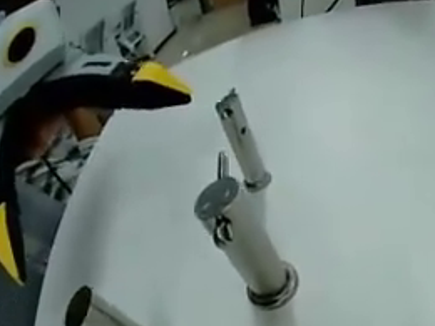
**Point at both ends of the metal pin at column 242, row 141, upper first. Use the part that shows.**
column 224, row 94 and column 262, row 189

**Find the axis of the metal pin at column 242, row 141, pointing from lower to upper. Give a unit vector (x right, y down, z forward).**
(-0.41, -0.73, -0.54)

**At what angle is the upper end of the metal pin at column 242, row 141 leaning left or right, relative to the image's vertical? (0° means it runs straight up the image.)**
22 degrees left

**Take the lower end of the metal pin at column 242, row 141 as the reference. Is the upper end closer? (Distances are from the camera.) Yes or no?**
Yes

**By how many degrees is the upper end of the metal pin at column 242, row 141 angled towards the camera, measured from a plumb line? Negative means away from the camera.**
1

